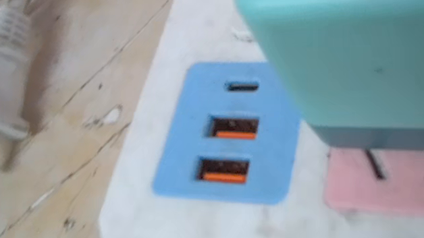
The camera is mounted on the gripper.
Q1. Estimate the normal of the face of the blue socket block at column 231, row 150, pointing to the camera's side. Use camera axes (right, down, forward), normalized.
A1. (-0.54, -0.40, -0.74)

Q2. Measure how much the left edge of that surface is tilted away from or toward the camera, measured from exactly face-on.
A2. 33 deg away

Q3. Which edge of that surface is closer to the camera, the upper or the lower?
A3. lower

